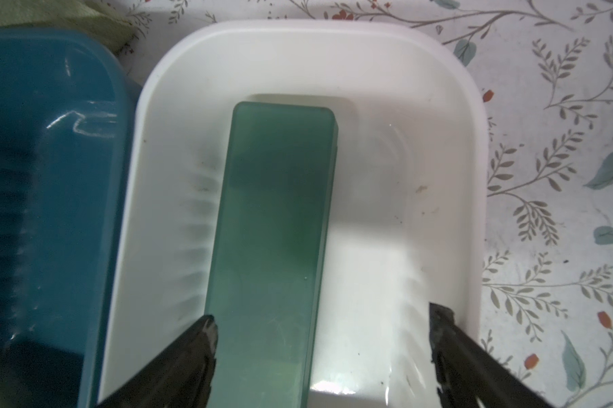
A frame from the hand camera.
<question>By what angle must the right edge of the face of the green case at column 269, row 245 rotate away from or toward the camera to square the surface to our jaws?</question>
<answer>Turn it away from the camera by 3°.</answer>
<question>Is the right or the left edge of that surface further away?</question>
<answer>The left edge.</answer>
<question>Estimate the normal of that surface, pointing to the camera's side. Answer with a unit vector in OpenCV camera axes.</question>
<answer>[-0.12, -0.03, -0.99]</answer>
